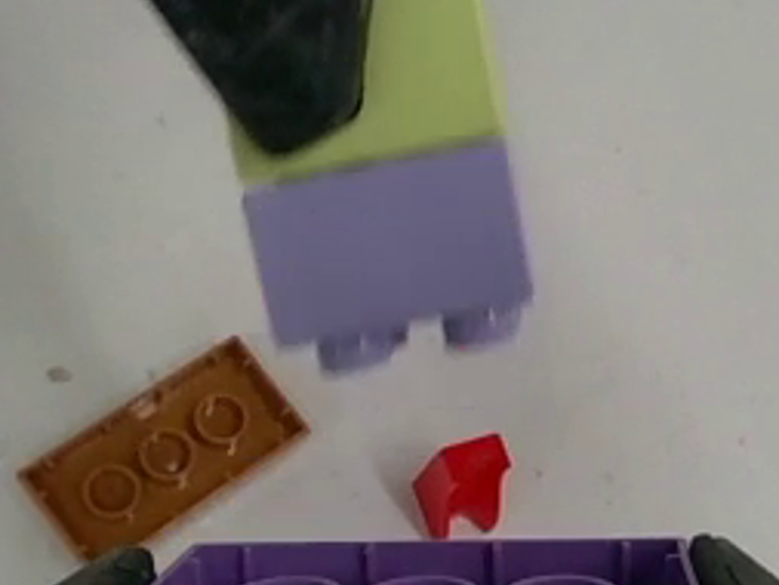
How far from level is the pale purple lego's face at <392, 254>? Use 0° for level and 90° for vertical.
37 degrees
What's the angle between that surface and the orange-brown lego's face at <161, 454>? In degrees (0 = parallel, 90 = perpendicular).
38 degrees
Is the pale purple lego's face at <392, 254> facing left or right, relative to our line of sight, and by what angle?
3 degrees left
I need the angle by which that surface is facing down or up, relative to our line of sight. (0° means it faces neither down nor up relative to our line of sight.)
6 degrees down
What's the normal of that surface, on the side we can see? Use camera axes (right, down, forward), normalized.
x=-0.06, y=0.14, z=-0.99
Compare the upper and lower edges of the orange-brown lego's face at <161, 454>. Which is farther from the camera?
upper
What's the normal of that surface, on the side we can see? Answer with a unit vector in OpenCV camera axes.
x=0.19, y=-0.44, z=-0.88
